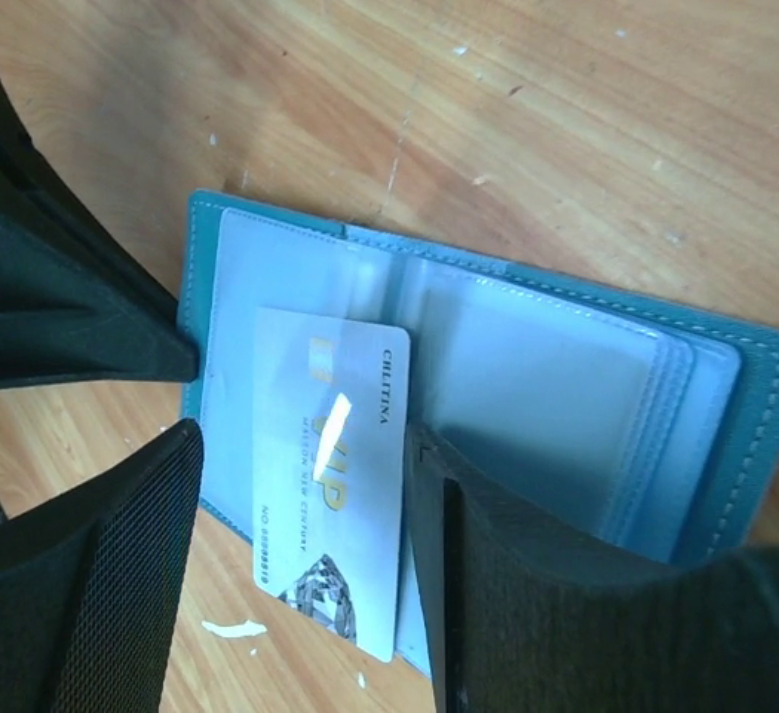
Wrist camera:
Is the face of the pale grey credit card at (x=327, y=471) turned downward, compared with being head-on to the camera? yes
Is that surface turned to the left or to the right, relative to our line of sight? left
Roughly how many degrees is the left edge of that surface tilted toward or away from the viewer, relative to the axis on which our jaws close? away by 41 degrees
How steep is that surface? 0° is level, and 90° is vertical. 2 degrees
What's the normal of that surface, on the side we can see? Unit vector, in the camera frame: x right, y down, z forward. x=-0.59, y=0.11, z=-0.80
